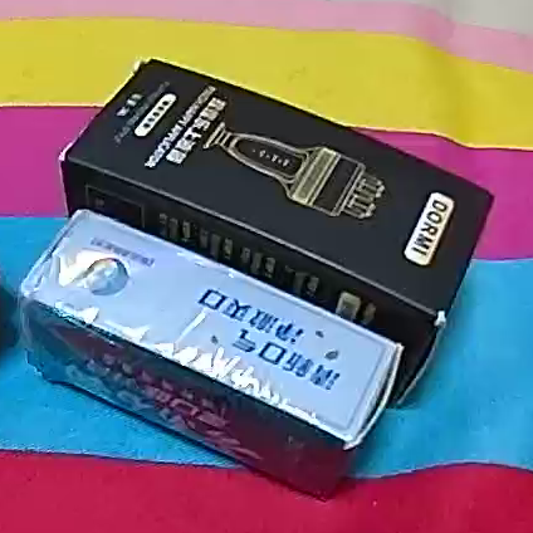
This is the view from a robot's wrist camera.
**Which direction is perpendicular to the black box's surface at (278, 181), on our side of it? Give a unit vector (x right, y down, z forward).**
(0.09, -0.55, -0.83)

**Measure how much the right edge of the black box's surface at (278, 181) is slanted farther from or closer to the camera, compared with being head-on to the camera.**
8 degrees farther from the camera

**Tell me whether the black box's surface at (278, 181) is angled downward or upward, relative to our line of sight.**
upward

